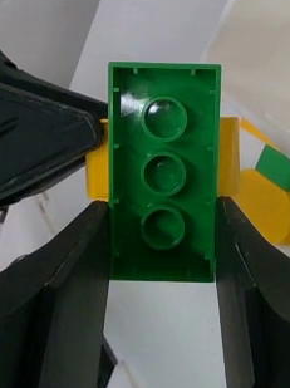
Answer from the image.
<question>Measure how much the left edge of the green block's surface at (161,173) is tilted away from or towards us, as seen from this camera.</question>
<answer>4° away from us.</answer>
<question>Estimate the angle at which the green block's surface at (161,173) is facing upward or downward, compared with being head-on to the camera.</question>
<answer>6° downward.</answer>
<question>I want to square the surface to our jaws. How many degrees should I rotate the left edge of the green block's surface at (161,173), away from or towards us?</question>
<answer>Turn it 1° towards us.</answer>
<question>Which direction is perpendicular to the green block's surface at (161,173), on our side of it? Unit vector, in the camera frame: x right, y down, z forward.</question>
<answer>(-0.09, 0.15, -0.98)</answer>
